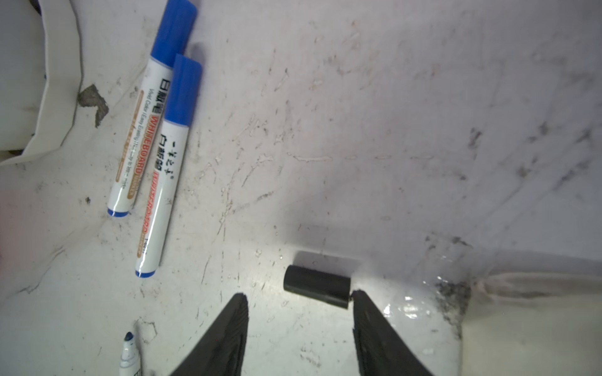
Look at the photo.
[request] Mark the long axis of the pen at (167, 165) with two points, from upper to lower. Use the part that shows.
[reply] (190, 59) and (143, 277)
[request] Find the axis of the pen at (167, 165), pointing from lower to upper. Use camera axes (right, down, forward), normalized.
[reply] x=0.35, y=-0.91, z=-0.23
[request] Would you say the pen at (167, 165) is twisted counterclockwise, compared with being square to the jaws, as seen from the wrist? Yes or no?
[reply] no
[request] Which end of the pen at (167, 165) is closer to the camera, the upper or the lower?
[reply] upper
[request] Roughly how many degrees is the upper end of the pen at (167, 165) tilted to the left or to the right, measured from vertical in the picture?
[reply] 12 degrees right
